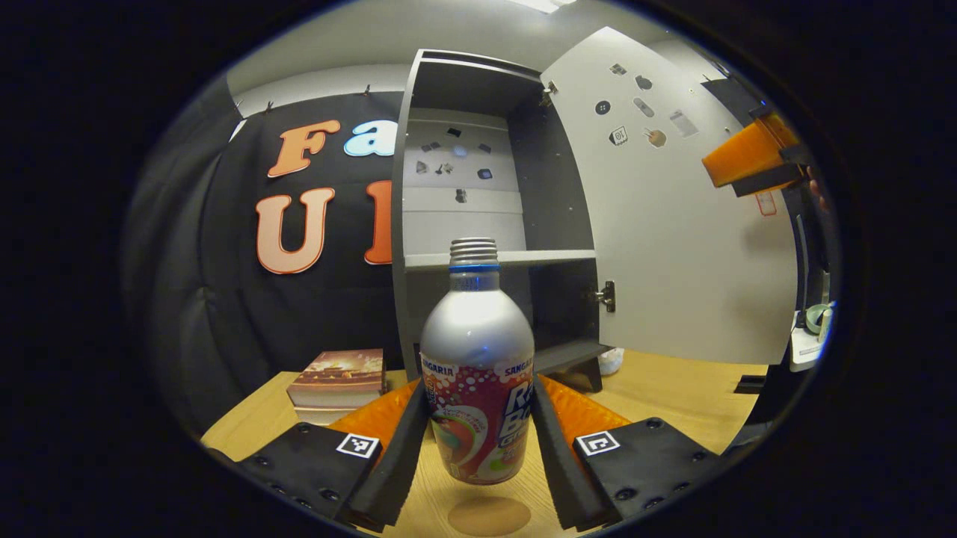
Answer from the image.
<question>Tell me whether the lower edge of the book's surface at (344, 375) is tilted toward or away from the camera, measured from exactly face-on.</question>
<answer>toward the camera</answer>
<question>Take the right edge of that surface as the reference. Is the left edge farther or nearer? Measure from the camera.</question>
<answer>farther</answer>
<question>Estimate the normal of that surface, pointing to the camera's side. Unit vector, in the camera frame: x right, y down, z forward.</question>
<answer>(-0.08, -1.00, 0.01)</answer>
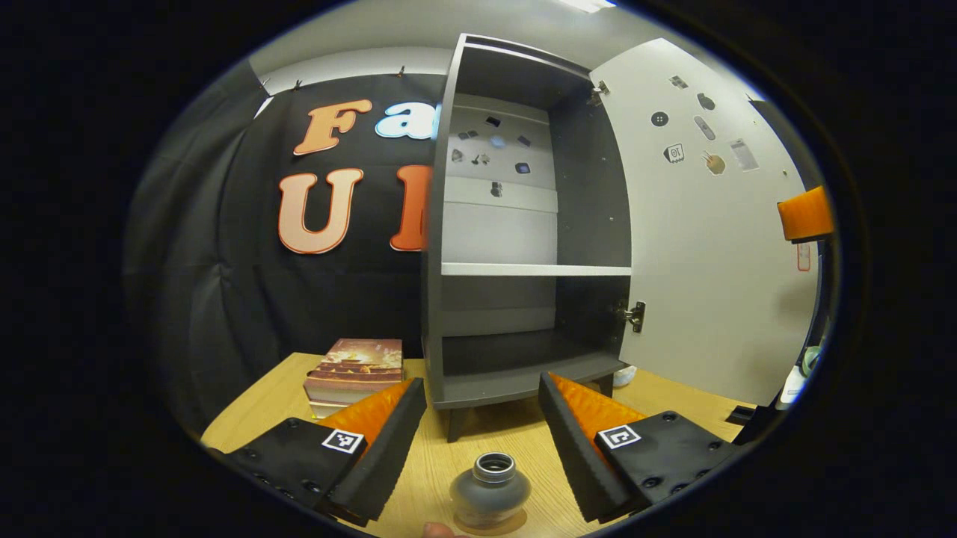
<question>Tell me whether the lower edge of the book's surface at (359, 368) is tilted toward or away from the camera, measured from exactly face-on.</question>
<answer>toward the camera</answer>
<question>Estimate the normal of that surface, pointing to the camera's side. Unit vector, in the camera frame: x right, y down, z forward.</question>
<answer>(0.03, -1.00, -0.06)</answer>
